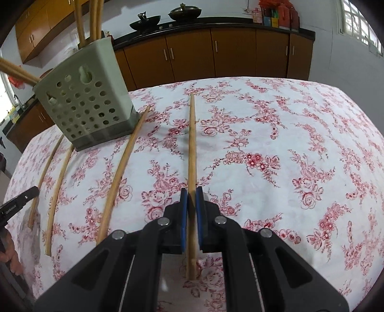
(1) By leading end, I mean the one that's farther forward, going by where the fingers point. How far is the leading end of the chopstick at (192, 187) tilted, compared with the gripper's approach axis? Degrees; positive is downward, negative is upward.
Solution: -35
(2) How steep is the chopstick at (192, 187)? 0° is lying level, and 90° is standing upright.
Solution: 1°
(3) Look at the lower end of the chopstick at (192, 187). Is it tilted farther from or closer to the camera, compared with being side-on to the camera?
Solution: closer to the camera
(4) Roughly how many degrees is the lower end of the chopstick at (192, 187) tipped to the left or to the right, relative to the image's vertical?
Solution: 0°
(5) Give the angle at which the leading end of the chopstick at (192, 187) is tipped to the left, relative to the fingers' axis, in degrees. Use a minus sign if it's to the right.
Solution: 0
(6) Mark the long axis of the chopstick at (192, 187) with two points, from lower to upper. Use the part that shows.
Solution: (191, 280) and (192, 93)
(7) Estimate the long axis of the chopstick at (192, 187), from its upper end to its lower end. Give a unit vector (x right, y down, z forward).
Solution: [0.00, 0.76, -0.65]
